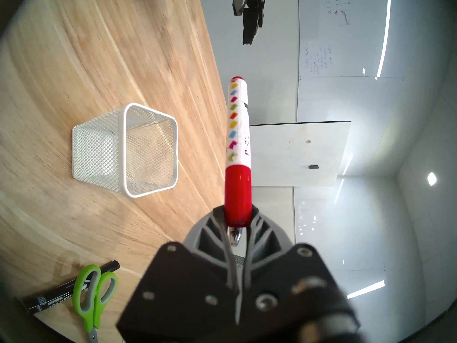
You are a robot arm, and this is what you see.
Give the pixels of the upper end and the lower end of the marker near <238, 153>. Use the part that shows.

<237, 76> and <239, 228>

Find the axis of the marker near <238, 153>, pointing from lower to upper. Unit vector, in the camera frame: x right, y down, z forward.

x=0.02, y=-0.86, z=0.50

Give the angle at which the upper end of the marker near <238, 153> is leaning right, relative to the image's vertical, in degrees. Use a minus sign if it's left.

-1

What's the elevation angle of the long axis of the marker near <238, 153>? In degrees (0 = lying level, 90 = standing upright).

7°

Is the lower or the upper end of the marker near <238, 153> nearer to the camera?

the lower end

